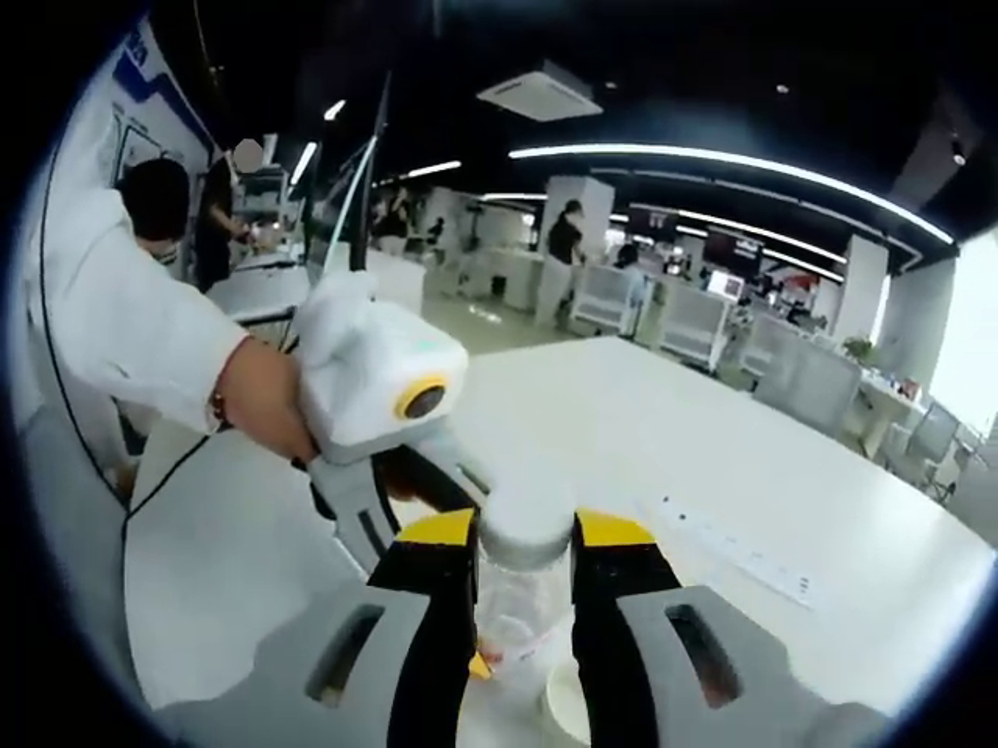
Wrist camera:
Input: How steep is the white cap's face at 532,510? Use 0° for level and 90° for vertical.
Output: 7 degrees.
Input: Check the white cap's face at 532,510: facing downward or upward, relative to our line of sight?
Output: Up.
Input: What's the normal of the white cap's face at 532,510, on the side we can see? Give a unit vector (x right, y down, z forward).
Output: [0.05, -0.87, -0.49]
